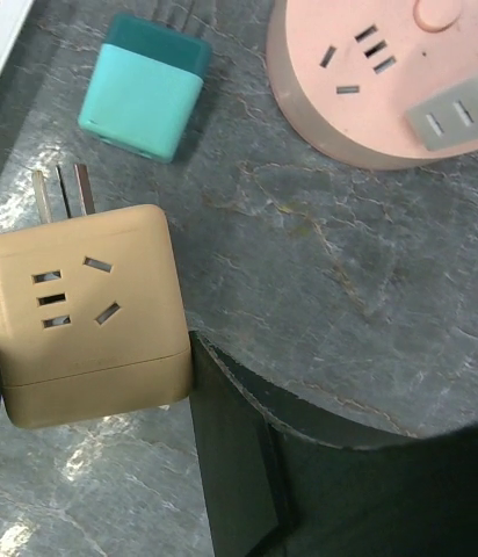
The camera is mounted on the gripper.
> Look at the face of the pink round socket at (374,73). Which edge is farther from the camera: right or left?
Right
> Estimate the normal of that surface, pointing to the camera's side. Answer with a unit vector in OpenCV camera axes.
[0.14, 0.10, -0.99]
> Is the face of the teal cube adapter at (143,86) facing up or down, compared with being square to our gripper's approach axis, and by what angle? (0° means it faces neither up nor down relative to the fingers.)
42° up
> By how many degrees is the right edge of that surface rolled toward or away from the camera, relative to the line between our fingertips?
6° toward
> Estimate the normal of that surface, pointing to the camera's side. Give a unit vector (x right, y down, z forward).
[0.19, 0.13, -0.97]
